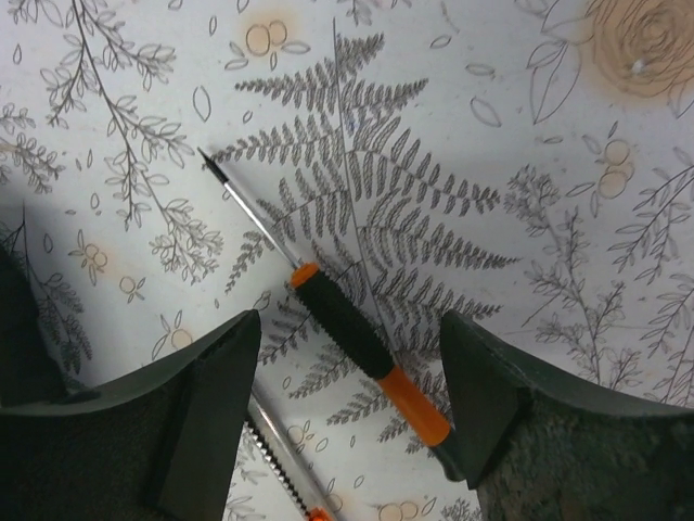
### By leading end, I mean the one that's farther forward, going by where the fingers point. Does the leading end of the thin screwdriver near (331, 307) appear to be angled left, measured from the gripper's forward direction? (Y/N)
Y

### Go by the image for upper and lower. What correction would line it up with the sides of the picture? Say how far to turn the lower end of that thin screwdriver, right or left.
turn it left by 40°

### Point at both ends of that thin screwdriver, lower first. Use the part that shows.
(470, 473) and (198, 148)

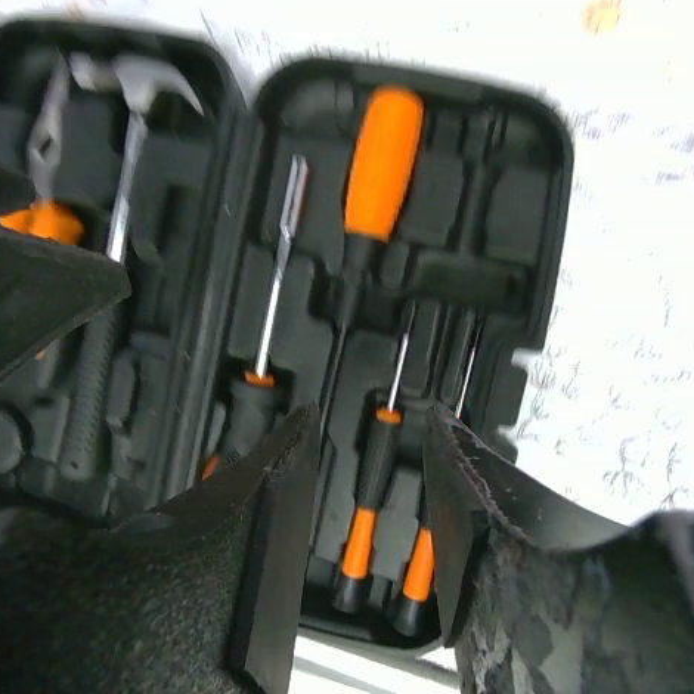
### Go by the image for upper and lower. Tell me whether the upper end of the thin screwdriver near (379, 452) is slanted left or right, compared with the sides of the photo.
right

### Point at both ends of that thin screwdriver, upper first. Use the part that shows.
(412, 304) and (344, 611)

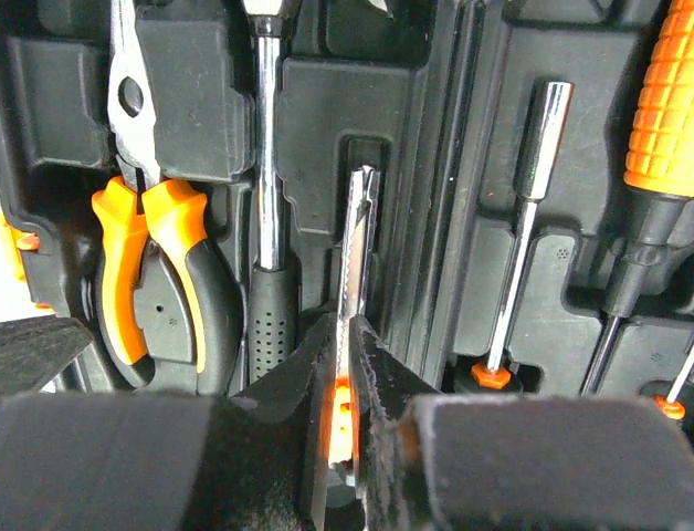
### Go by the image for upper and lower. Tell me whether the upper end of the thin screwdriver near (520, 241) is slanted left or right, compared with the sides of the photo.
right

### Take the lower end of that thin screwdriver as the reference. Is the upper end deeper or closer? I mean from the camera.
closer

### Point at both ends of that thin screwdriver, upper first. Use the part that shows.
(554, 81) and (488, 388)

